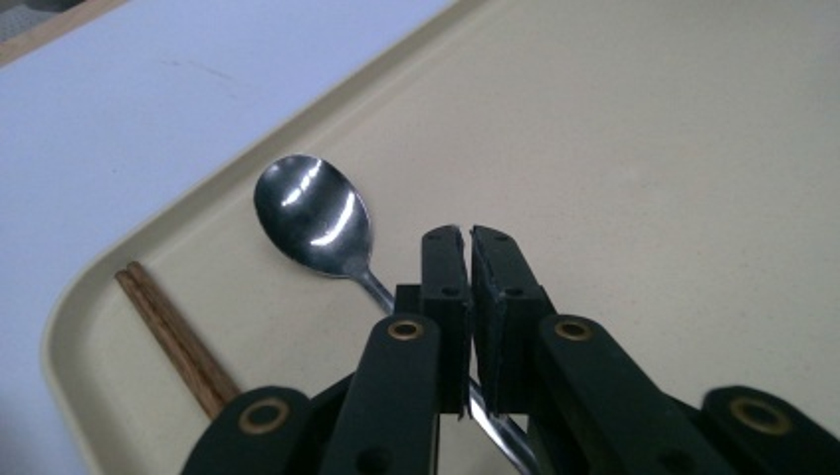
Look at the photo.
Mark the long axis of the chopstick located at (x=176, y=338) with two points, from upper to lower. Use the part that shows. (x=123, y=266) and (x=228, y=407)
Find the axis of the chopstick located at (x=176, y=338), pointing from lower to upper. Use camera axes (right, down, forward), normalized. x=-0.72, y=-0.53, z=0.44
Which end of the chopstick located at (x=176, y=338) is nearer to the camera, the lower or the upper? Lower
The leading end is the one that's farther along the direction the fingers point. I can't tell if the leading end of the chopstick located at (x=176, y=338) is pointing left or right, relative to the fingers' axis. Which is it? Left
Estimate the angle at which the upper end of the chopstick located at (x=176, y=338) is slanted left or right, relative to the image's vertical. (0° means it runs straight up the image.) Left by 37°
